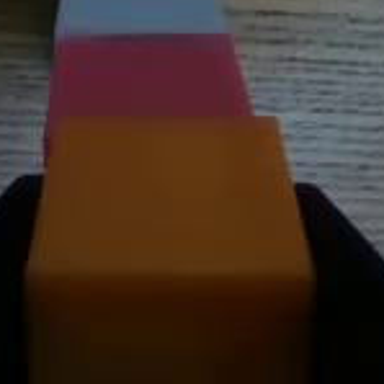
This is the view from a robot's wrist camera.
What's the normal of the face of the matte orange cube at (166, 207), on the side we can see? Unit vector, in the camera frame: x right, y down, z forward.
[0.05, -0.75, -0.66]
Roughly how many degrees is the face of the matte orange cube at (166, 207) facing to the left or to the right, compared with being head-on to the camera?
3 degrees right
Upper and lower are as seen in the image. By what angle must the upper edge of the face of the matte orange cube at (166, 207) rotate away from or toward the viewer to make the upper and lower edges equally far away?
turn it 47 degrees toward the viewer
